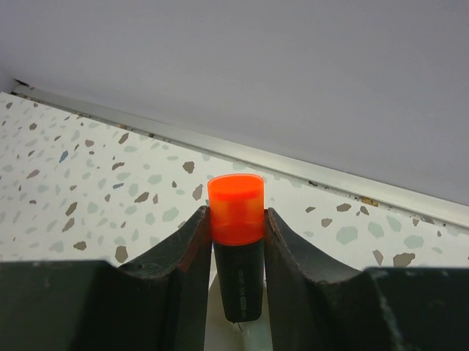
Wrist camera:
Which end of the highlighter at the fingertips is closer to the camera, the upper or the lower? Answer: the upper end
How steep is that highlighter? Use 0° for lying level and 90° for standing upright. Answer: 47 deg
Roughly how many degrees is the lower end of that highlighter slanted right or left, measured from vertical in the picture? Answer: right by 3 deg
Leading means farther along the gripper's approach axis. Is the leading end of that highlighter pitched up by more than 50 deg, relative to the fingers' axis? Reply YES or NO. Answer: YES
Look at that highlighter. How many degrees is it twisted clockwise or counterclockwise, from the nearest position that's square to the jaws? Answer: counterclockwise by 3 deg
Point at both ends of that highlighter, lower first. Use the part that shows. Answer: column 244, row 321 and column 235, row 174
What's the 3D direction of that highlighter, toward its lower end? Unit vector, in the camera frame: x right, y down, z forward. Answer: x=0.06, y=0.95, z=0.30
